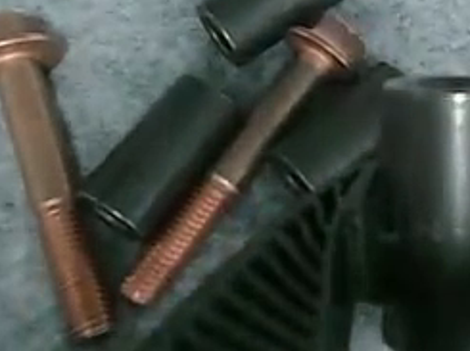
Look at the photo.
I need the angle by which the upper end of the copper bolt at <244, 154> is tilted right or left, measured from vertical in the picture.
36° right
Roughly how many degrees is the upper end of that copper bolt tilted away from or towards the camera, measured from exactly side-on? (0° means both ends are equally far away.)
10° away
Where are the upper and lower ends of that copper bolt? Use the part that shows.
<341, 20> and <135, 304>
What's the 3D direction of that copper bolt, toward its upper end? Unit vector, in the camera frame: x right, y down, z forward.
[0.56, -0.82, 0.14]
